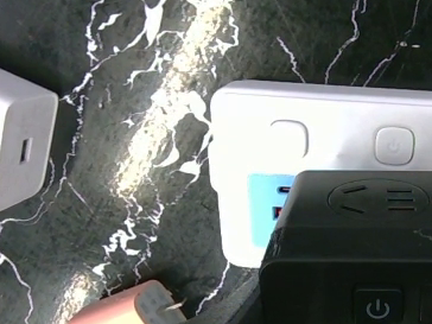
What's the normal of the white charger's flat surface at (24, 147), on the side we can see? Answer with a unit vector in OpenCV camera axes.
x=0.89, y=0.39, z=-0.22
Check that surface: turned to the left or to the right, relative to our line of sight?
Right
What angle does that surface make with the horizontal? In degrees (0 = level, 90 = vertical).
90°
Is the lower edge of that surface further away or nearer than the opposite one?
Further away
